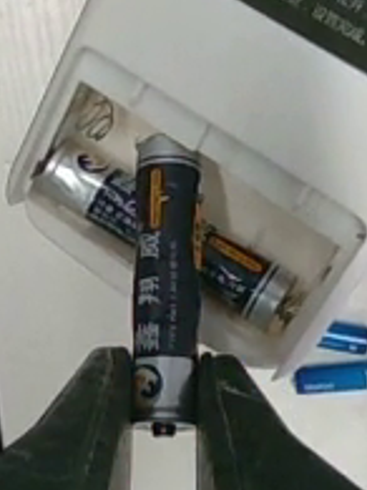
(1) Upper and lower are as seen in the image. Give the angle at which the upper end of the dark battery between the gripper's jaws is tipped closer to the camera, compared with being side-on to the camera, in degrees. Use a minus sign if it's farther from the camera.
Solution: -1
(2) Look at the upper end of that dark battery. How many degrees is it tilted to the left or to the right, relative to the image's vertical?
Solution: 2° right
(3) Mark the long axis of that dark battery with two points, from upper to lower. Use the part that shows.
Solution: <172, 137> and <161, 433>
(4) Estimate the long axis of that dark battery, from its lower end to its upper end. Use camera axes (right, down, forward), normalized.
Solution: [0.04, -1.00, 0.06]
